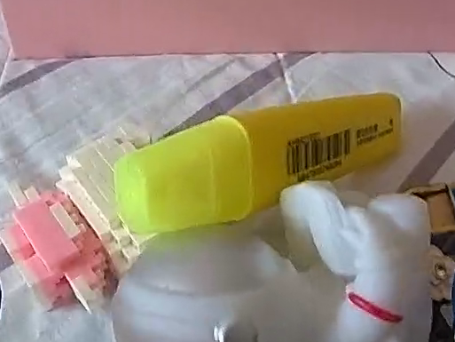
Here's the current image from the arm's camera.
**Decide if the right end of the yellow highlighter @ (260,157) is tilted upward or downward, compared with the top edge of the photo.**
Up

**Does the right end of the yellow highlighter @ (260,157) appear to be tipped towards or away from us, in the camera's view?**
Away

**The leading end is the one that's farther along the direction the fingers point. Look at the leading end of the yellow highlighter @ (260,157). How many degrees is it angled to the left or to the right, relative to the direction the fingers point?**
Right by 48 deg

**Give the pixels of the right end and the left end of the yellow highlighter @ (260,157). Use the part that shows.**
(402,108) and (116,203)

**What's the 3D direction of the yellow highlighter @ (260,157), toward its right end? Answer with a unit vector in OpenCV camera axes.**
[0.73, -0.24, 0.64]

